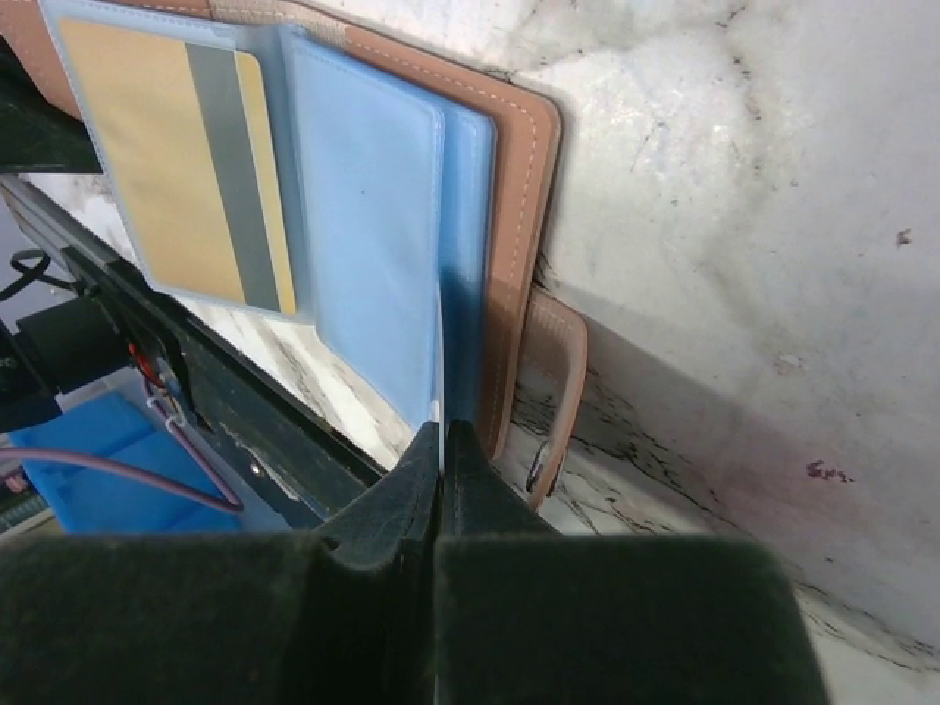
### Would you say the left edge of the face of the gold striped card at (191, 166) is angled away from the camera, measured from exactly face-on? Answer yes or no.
Yes.

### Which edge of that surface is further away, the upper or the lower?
Lower.

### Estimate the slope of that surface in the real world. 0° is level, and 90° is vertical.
29 degrees.

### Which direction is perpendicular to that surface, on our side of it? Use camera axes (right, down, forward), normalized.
[-0.24, 0.68, -0.70]

